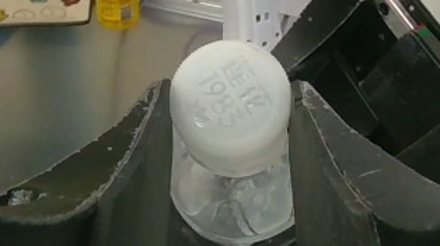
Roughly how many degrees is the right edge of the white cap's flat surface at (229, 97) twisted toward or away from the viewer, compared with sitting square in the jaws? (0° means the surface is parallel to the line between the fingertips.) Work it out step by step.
Normal (right, down, forward): (0.03, -0.27, -0.96)
Line between the fingertips: (1.00, 0.00, -0.04)
Result: Away by 4 degrees.

